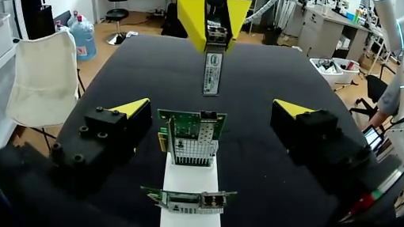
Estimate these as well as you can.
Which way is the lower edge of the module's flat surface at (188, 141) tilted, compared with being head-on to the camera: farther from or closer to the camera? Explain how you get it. Normal (right, down, forward): x=-0.03, y=0.74, z=-0.67
Result: Farther from the camera.
